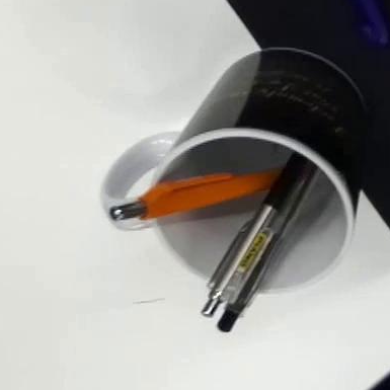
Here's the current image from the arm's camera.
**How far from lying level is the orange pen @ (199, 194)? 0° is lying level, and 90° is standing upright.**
52°

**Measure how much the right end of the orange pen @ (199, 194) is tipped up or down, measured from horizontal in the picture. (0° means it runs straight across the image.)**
up by 12°

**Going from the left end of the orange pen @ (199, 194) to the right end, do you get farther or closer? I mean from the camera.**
farther

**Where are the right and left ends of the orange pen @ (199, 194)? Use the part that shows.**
(281, 176) and (110, 214)

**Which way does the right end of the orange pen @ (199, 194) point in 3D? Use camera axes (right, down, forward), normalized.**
(0.77, -0.19, 0.61)

